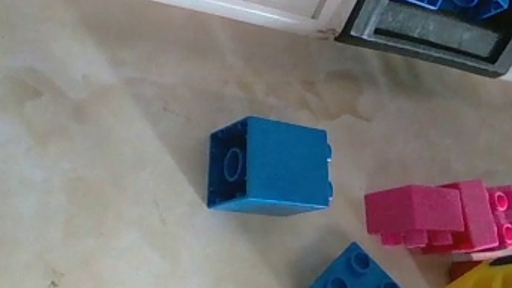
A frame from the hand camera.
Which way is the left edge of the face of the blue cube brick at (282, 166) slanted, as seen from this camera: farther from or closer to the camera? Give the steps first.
Normal (right, down, forward): x=0.52, y=-0.21, z=-0.83
Result: Closer.
